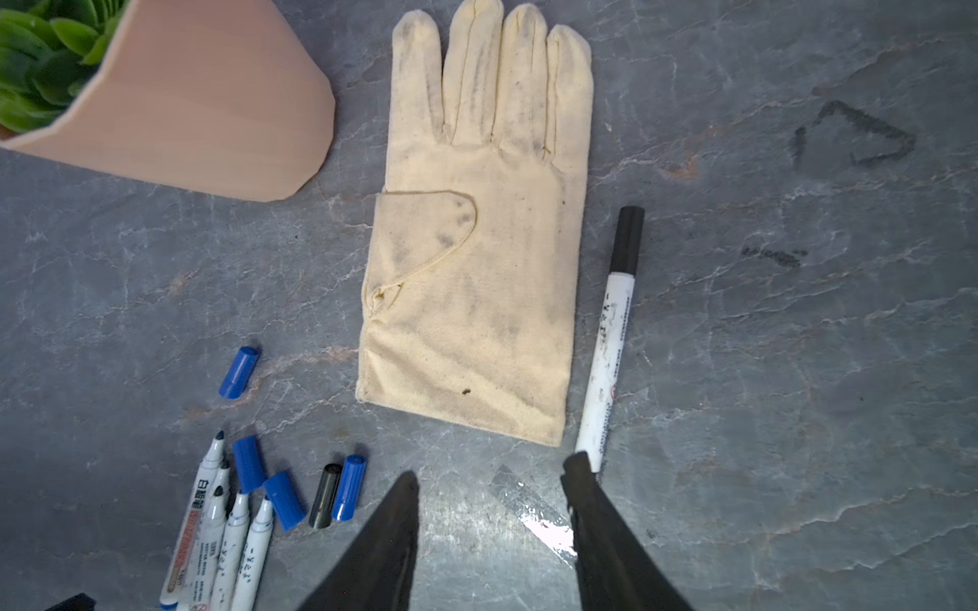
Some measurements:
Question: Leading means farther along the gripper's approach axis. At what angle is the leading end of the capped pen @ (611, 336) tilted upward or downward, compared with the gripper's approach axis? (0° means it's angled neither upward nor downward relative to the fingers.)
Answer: up by 62°

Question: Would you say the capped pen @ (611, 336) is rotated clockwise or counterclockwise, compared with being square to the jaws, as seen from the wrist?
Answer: CW

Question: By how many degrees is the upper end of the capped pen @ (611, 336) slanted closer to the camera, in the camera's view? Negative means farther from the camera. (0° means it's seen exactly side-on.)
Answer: 2

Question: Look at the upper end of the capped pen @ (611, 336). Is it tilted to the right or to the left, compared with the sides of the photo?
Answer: right

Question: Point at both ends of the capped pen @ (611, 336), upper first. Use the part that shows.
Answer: (633, 205) and (587, 470)

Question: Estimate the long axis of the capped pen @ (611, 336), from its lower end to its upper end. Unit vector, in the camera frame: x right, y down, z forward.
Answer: x=0.19, y=-0.98, z=-0.02

